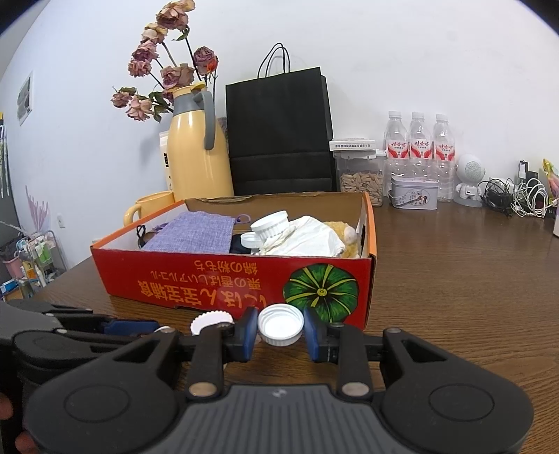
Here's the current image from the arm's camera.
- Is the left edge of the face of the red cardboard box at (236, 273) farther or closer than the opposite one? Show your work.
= Normal (right, down, forward): [-0.28, 0.38, -0.89]
Result: Farther
